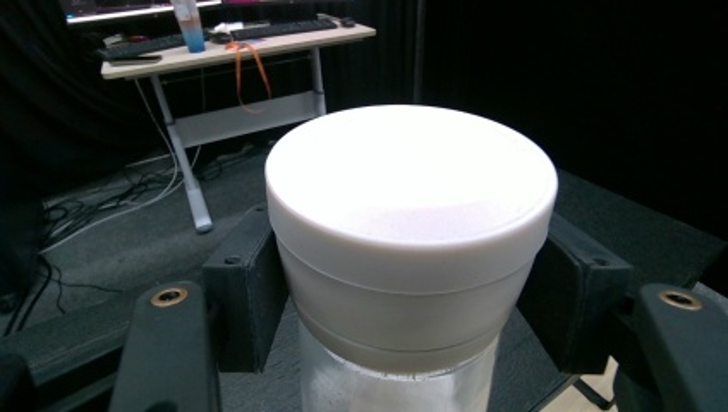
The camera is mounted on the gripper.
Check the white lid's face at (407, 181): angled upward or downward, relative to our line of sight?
upward

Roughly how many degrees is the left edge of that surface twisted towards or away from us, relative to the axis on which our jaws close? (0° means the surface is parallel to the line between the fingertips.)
0°

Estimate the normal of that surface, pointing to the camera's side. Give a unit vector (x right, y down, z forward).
[0.00, -0.78, -0.63]

